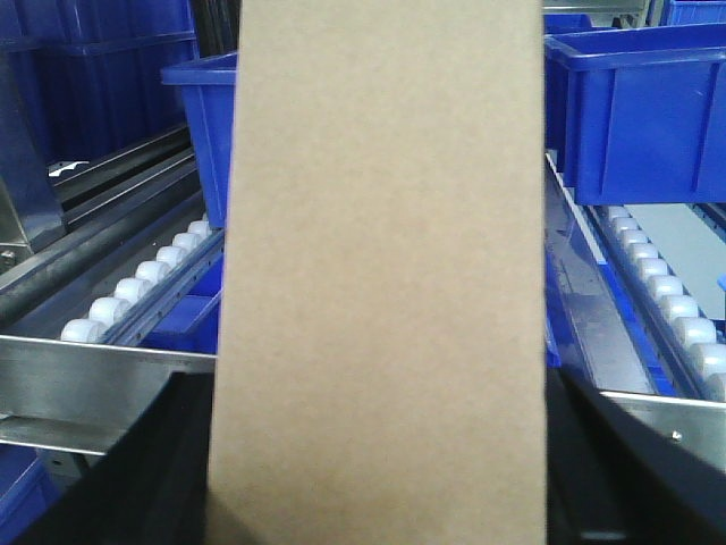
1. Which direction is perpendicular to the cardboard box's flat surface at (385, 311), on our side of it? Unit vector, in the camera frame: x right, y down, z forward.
x=-0.06, y=-0.03, z=-1.00
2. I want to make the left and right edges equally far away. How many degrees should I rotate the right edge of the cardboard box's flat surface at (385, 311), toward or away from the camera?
turn it 1 deg away from the camera
